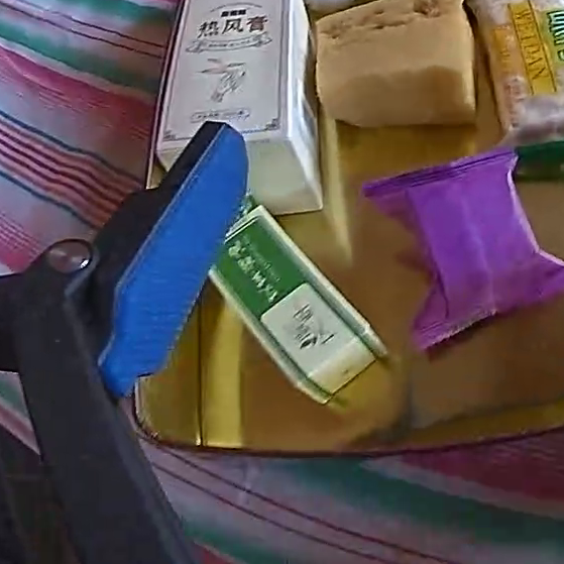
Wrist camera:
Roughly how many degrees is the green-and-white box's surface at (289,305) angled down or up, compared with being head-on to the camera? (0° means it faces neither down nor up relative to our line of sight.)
19° up

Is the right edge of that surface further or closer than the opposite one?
closer

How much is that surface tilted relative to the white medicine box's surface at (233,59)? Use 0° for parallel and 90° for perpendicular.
3°

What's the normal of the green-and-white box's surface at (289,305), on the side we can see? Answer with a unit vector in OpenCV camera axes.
[-0.29, -0.35, -0.89]

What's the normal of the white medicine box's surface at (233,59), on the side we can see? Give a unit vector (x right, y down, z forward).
[-0.25, -0.39, -0.89]

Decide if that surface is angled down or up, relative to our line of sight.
up

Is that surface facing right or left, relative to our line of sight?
left

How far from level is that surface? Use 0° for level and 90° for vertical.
2°

